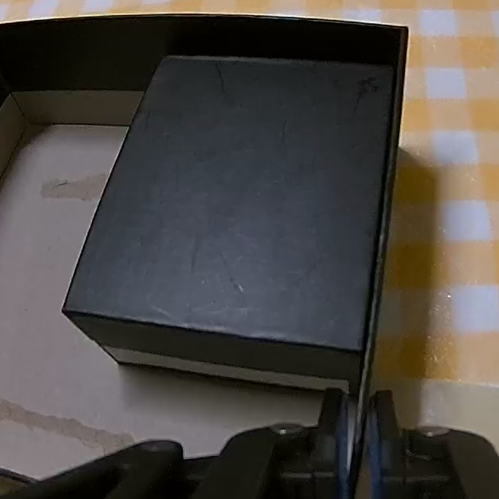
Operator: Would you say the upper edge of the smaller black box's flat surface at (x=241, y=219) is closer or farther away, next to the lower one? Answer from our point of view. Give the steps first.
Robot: Normal (right, down, forward): x=-0.18, y=-0.42, z=-0.89
Result: Farther away.
